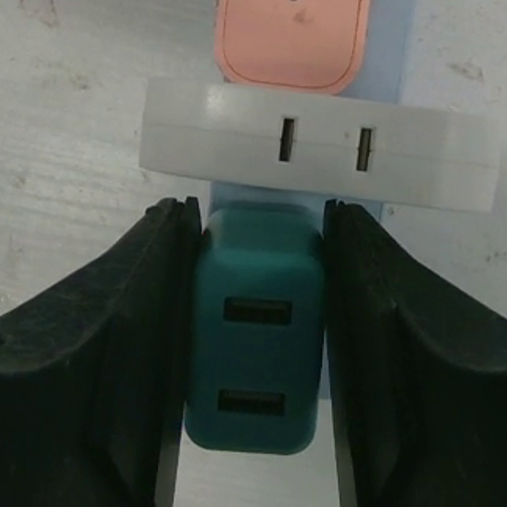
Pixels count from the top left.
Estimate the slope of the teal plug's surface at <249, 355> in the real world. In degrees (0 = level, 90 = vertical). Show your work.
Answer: Normal (right, down, forward): (-0.04, 0.31, -0.95)
Up: (-0.04, 0.27, -0.96)
Result: 2°
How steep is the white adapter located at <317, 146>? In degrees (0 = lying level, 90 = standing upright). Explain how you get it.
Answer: Ends: left <141, 125>; right <499, 167>
Axis, right to left (right, down, forward): (-0.99, -0.12, 0.01)
Up: (-0.04, 0.27, -0.96)
Result: 0°
